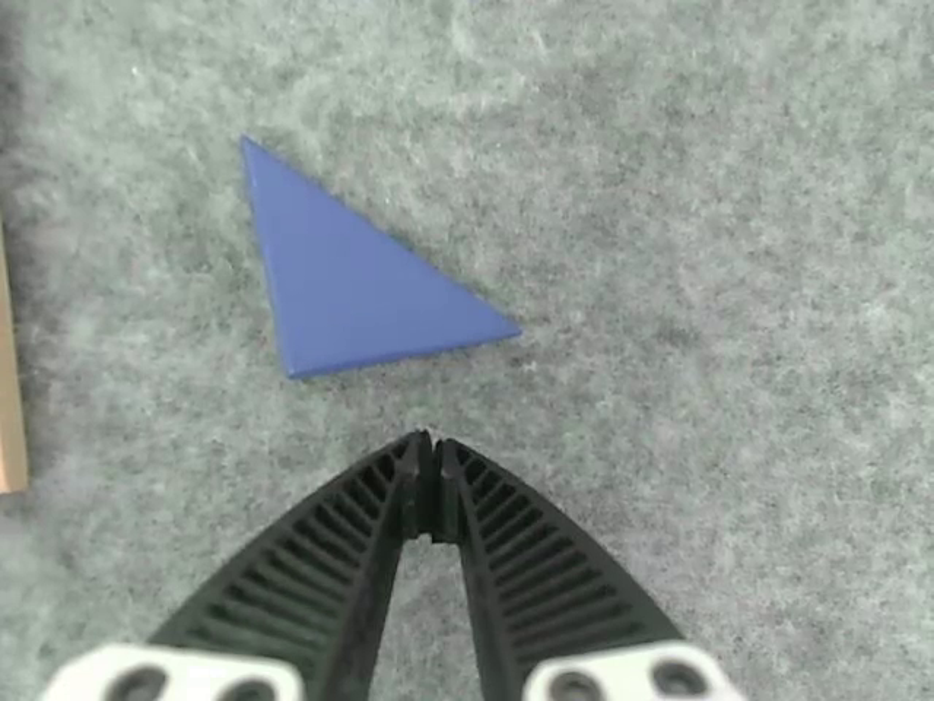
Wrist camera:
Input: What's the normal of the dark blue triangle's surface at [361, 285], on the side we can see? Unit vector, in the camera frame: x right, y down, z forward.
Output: [0.17, -0.07, -0.98]
